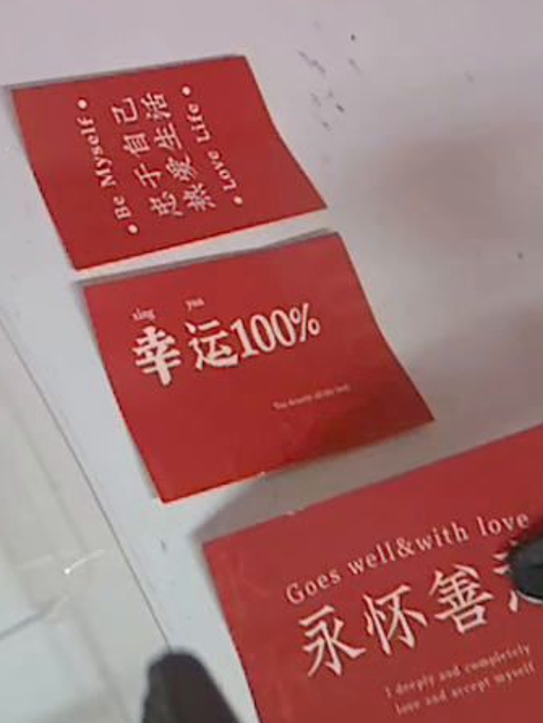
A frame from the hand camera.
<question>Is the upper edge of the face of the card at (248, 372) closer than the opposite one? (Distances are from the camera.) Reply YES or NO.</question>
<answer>NO</answer>
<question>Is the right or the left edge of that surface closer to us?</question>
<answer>the left edge</answer>
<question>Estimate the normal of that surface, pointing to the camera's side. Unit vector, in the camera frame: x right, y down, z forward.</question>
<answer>[0.44, -0.42, -0.79]</answer>
